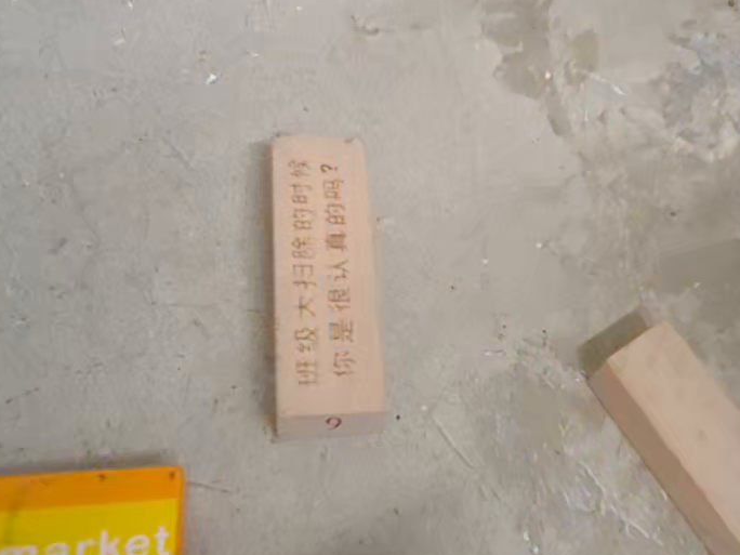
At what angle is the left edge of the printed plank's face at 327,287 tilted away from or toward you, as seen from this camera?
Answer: 3 degrees toward me
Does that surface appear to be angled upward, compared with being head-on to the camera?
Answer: Yes
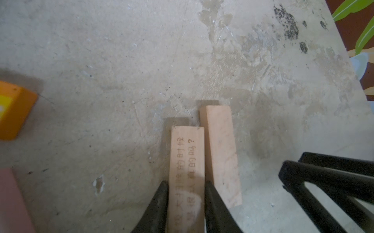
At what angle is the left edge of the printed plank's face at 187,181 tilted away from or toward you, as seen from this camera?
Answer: 6 degrees toward me
